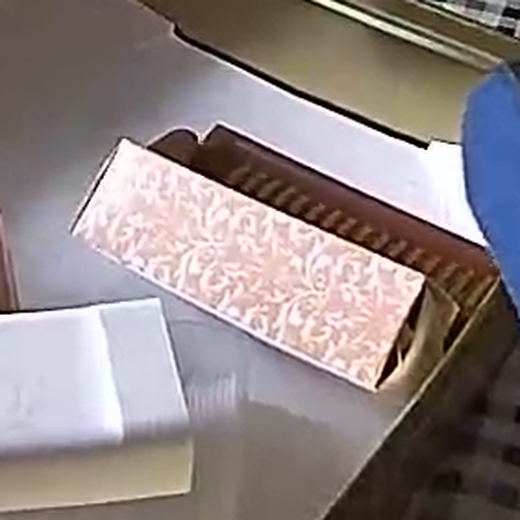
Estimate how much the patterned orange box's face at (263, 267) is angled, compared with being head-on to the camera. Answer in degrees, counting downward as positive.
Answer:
-7
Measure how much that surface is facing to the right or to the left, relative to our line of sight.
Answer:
to the left by 22 deg
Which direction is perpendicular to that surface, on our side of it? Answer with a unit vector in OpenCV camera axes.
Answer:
(-0.37, -0.12, -0.92)
